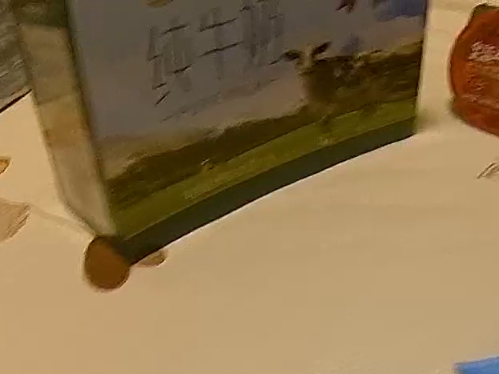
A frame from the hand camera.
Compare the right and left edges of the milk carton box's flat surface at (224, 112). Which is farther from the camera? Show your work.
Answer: Normal (right, down, forward): [0.58, 0.37, -0.73]
Result: The right edge.
